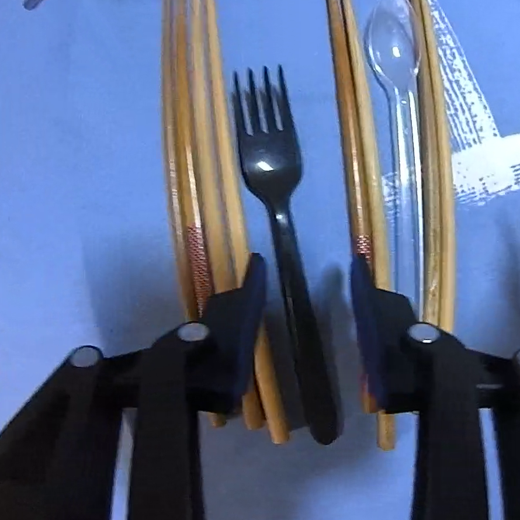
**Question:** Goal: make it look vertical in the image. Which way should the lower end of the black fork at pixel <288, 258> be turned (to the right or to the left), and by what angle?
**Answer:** Turn it 11 deg to the left.

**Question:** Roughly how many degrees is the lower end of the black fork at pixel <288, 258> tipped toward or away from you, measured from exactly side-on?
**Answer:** 5 deg away from me.

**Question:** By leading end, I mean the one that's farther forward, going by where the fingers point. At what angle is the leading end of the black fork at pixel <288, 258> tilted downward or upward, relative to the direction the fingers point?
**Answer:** 66 deg upward.

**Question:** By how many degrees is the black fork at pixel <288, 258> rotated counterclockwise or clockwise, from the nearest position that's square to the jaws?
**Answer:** 12 deg counterclockwise.

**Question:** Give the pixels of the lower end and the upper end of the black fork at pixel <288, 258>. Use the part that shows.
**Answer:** <326, 444> and <256, 68>

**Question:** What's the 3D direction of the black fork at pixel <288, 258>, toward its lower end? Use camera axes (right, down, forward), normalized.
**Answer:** [0.18, 0.98, 0.05]

